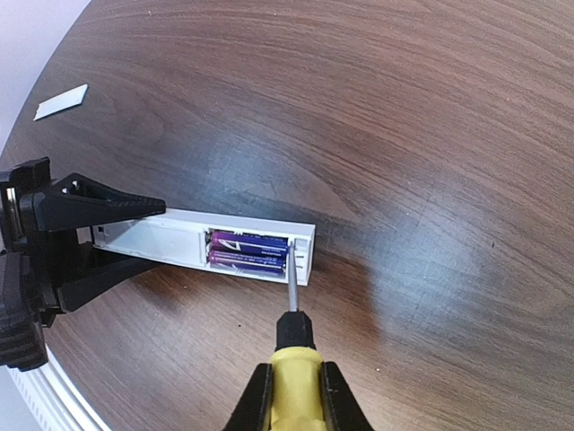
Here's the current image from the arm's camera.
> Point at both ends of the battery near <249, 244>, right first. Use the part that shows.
<287, 248> and <210, 240>
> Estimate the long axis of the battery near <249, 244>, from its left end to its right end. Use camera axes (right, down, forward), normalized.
(0.99, 0.07, -0.15)
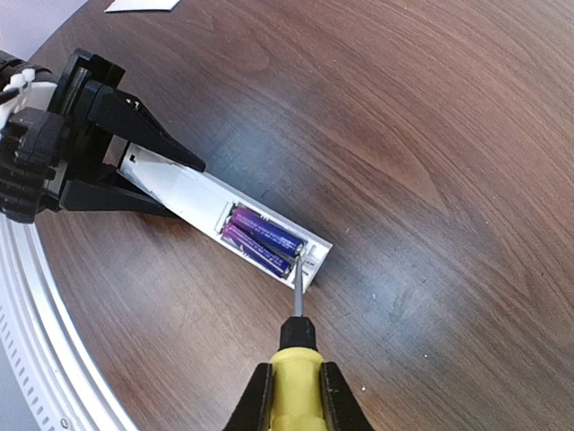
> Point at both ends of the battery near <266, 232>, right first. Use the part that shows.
<300, 251> and <232, 212>
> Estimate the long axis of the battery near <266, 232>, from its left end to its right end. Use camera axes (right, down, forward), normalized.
(0.85, 0.47, -0.22)
